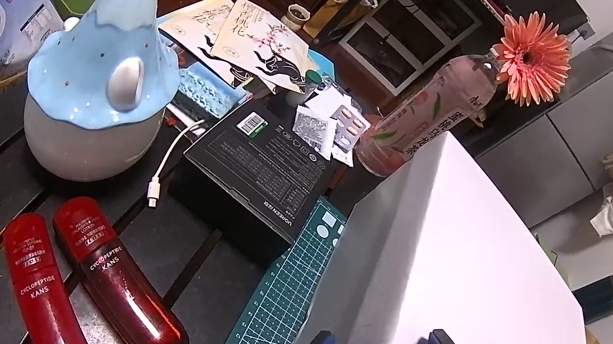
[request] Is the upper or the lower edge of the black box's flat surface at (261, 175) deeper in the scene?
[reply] The upper edge.
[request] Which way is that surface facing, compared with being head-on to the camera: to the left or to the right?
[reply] To the right.
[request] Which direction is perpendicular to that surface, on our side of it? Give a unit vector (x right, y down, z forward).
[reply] [0.54, -0.56, -0.63]
